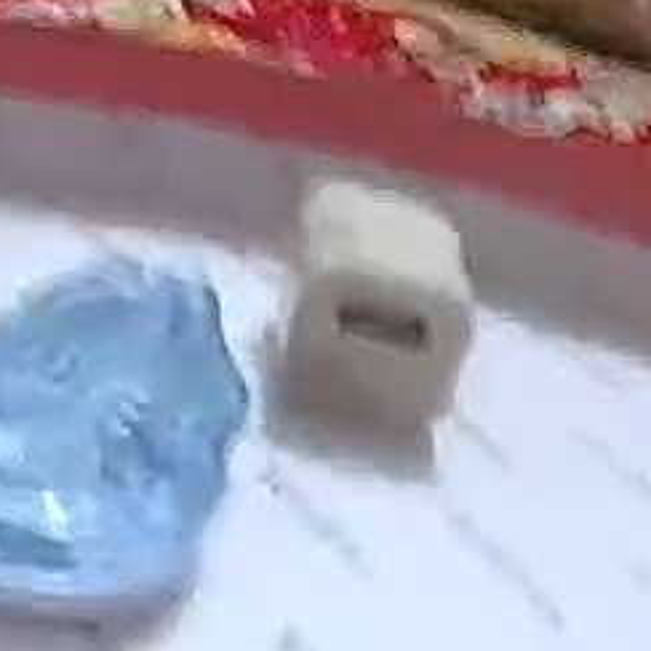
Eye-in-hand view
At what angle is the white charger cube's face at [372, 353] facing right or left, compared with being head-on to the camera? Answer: right by 1 degree
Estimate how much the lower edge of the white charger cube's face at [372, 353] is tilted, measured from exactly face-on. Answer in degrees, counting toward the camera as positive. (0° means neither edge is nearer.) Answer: -25
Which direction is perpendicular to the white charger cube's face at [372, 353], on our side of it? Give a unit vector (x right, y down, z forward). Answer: x=0.00, y=0.40, z=-0.91
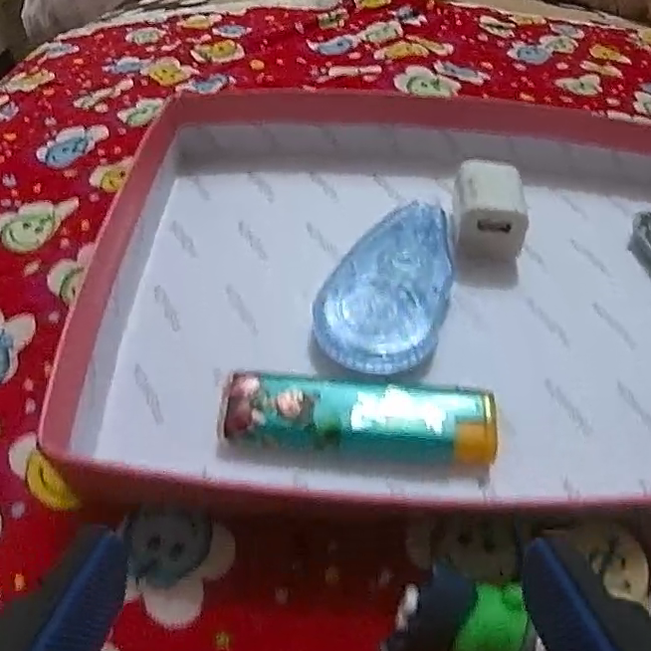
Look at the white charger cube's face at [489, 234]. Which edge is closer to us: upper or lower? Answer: upper
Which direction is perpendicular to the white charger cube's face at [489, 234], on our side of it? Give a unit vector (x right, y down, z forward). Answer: x=-0.11, y=0.72, z=-0.69
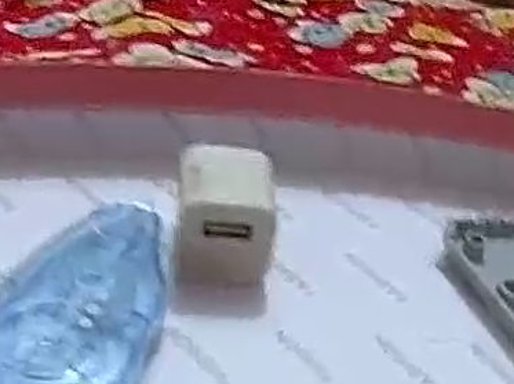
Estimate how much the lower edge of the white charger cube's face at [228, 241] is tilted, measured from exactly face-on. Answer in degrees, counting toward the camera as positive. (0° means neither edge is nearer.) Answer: -32
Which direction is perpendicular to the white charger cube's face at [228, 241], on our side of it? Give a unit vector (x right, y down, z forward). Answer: x=0.07, y=0.47, z=-0.88
